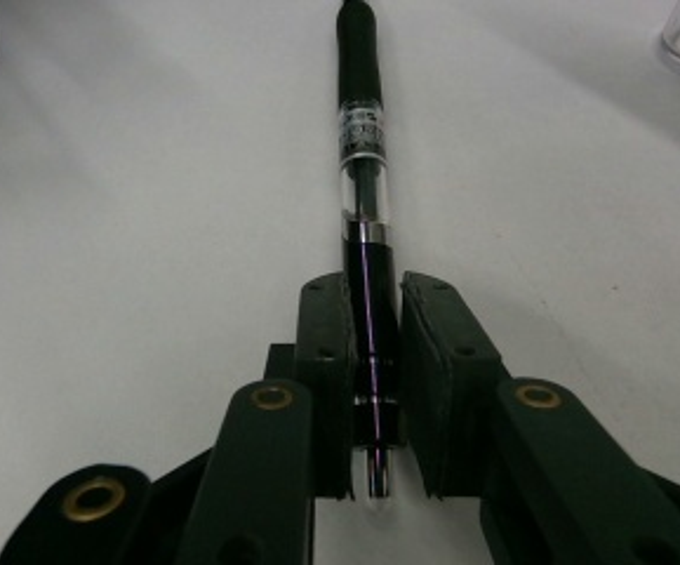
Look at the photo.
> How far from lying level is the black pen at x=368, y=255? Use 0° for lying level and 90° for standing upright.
1°.
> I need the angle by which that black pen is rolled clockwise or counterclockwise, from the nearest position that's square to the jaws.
2° counterclockwise.
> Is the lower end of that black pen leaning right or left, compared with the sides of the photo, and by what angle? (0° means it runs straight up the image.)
4° right.
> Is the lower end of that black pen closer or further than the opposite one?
Closer.
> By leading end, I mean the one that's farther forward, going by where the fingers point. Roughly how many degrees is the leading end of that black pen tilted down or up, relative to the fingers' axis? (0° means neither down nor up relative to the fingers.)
47° up.
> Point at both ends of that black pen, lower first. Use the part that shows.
x=384, y=500 and x=352, y=0
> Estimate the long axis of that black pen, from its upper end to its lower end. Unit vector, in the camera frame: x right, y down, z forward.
(0.03, 0.91, -0.42)
